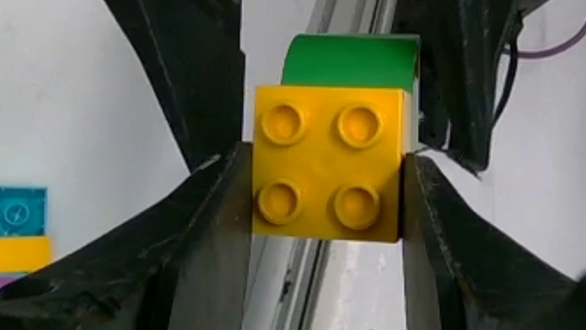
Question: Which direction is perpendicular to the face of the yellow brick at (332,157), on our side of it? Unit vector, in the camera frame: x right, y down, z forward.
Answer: x=-0.23, y=0.04, z=-0.97

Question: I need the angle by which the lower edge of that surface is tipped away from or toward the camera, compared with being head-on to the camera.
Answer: Away by 2 degrees.

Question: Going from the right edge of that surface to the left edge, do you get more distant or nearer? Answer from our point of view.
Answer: More distant.

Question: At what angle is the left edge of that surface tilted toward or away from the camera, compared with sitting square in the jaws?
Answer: Away by 8 degrees.

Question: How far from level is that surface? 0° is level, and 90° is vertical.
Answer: 47 degrees.

